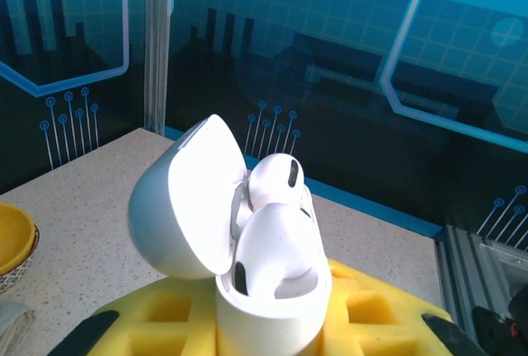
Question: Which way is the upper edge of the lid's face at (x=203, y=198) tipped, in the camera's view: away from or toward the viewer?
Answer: Away.

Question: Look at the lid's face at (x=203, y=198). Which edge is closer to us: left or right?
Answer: Left.

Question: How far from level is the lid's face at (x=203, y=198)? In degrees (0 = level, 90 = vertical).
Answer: 54 degrees.

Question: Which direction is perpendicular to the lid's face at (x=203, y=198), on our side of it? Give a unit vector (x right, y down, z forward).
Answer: (0.90, -0.38, -0.20)

